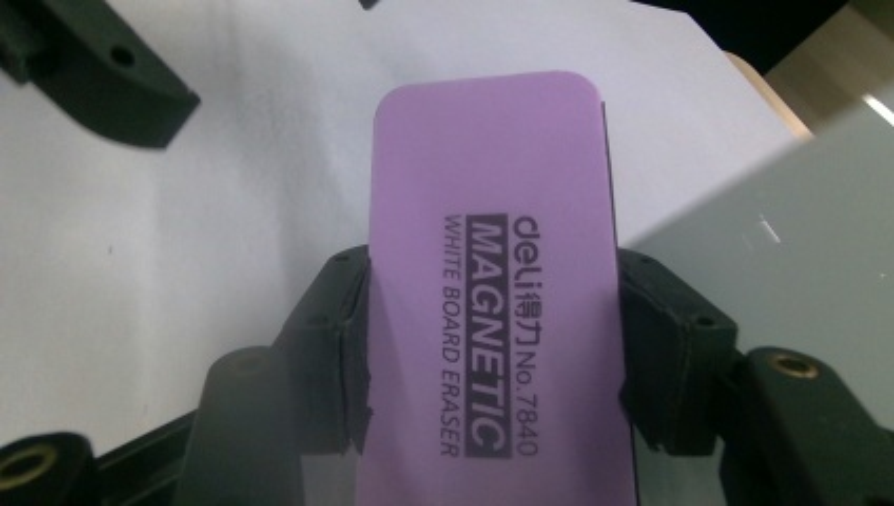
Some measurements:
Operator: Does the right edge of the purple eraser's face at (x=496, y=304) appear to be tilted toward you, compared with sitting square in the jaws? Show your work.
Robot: Normal (right, down, forward): [-0.18, -0.23, -0.96]
Line between the fingertips: [1.00, 0.01, 0.01]
Result: Yes
